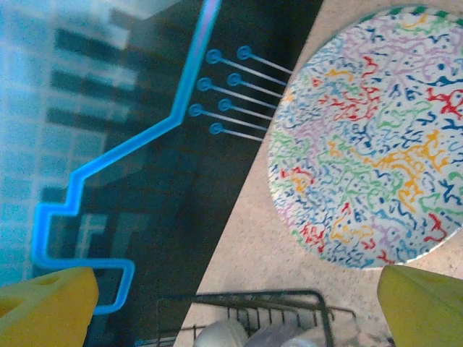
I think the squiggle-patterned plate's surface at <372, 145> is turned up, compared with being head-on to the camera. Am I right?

Yes

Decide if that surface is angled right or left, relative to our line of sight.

Left

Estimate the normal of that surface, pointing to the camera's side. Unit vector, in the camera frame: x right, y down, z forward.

x=-0.85, y=-0.13, z=-0.52

